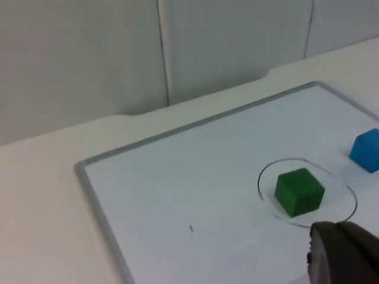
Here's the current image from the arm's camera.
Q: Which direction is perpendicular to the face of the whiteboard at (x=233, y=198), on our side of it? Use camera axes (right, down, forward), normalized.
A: [-0.03, -0.78, -0.62]
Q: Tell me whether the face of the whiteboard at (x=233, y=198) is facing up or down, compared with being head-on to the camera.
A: Up
